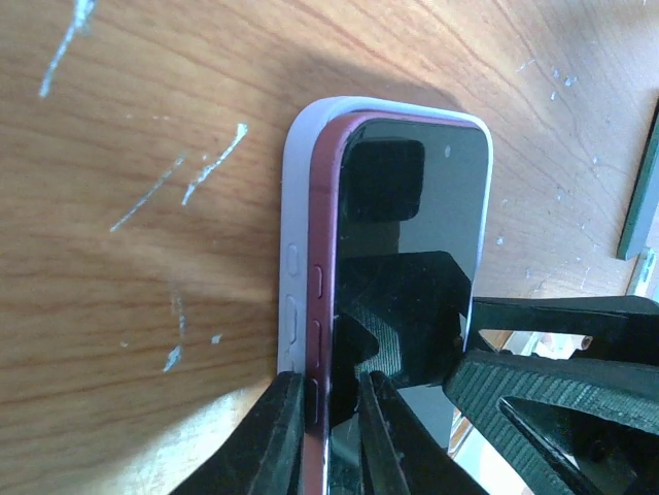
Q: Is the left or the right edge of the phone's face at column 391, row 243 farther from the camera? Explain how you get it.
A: Normal (right, down, forward): [0.66, 0.21, -0.72]
Result: The right edge
